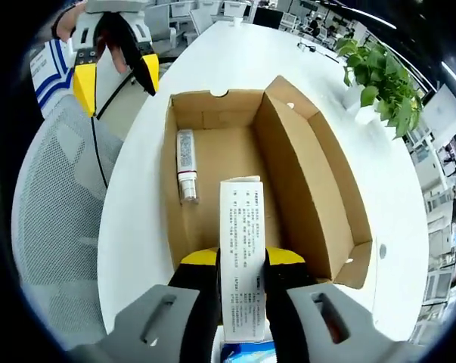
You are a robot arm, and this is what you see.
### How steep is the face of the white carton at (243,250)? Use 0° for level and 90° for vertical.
6°.

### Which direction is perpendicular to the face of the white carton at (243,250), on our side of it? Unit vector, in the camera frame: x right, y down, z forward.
[0.00, -0.33, -0.94]

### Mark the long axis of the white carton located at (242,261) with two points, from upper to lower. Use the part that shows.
(240,176) and (245,342)

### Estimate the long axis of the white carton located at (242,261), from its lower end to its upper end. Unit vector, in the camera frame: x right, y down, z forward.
[0.00, -0.94, 0.33]

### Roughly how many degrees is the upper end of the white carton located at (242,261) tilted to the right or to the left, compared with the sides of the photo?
2° left.

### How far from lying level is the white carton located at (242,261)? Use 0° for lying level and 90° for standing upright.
4°.

